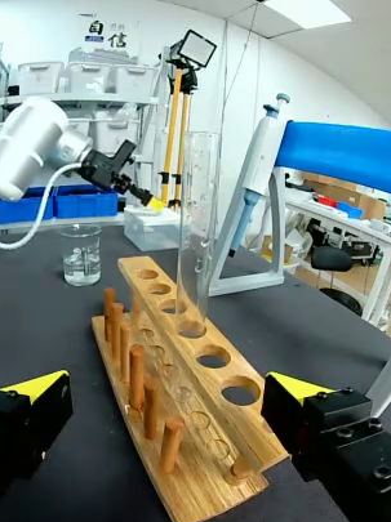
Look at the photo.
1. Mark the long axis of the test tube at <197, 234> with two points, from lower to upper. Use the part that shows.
<188, 337> and <203, 132>
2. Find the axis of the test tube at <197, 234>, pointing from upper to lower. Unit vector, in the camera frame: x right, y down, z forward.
[-0.07, 0.92, 0.38]
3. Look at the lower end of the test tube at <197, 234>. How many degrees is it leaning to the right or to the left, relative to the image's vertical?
left by 4 deg
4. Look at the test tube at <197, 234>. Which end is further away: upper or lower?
lower
